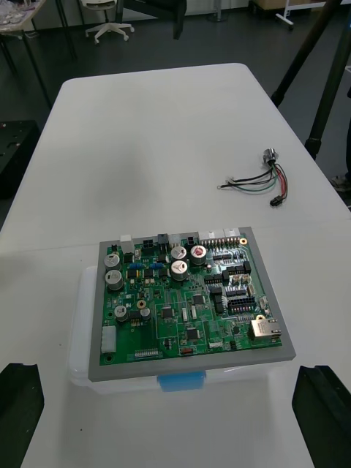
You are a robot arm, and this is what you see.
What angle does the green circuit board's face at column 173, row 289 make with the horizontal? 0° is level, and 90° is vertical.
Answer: 2 degrees.
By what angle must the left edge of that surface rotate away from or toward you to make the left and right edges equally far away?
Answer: Turn it 3 degrees toward me.
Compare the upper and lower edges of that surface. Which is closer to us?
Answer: Lower.
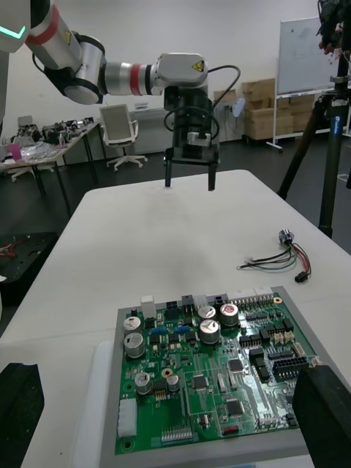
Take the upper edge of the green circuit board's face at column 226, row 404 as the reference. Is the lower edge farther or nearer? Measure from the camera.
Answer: Nearer.
